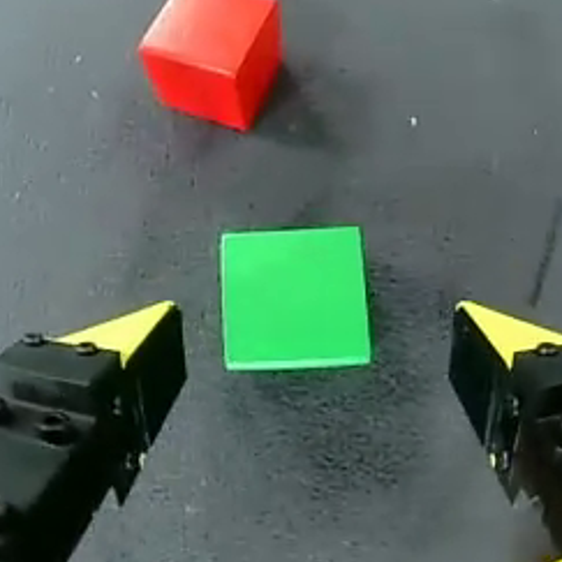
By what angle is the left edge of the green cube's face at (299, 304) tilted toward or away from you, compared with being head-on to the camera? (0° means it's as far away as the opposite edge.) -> 0 degrees
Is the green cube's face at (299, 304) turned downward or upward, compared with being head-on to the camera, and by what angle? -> 5 degrees up
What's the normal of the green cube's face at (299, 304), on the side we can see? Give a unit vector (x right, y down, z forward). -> [-0.04, -0.14, -0.99]
